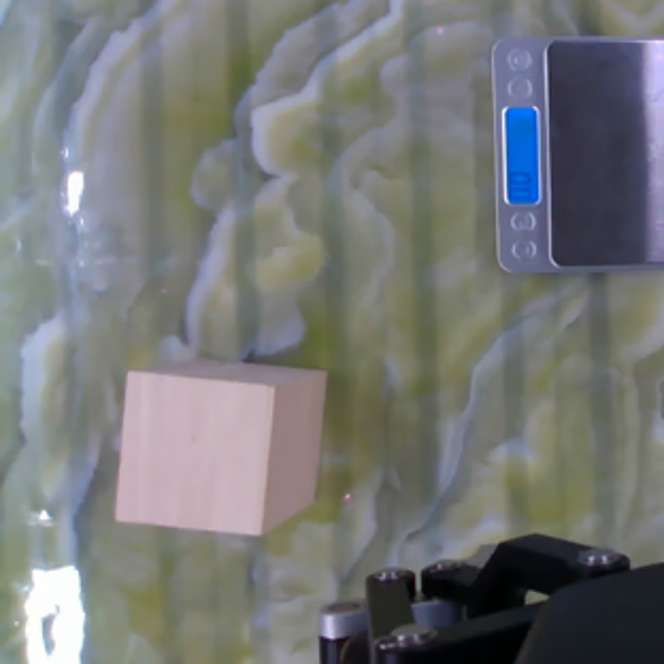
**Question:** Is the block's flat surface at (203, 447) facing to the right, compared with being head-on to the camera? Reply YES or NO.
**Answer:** NO

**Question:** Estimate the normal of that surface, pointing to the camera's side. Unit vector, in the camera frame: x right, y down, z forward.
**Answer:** (-0.35, 0.04, -0.93)

